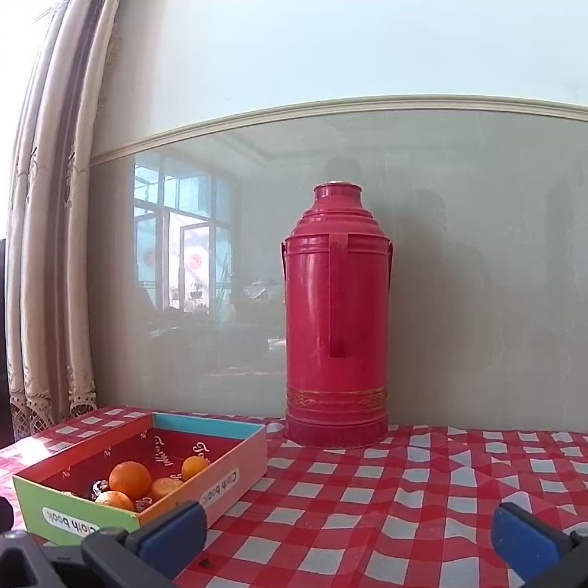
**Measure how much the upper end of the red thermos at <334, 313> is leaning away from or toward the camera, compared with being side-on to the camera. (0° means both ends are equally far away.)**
3 deg toward

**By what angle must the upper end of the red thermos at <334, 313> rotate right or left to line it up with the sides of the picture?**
turn it 1 deg right

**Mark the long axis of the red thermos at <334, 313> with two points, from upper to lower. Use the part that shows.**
<332, 181> and <338, 446>

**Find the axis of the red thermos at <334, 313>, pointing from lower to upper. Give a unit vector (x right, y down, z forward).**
(-0.03, -1.00, -0.01)

